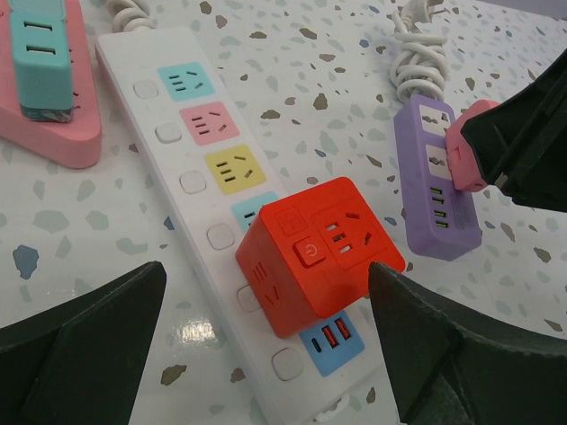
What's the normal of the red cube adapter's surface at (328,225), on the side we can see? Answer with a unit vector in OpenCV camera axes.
[0.29, -0.44, -0.85]
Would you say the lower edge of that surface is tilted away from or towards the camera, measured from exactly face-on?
Towards
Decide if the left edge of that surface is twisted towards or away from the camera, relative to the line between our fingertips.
Towards
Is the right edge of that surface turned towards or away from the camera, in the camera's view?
Away
